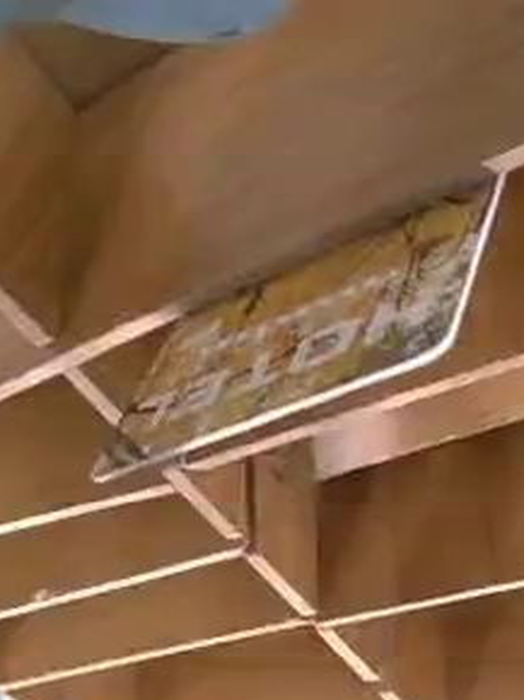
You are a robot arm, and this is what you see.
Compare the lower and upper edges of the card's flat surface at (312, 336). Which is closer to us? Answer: lower
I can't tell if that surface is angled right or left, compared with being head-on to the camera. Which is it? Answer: left
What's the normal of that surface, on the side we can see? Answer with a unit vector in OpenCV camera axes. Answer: (-0.55, -0.76, -0.35)
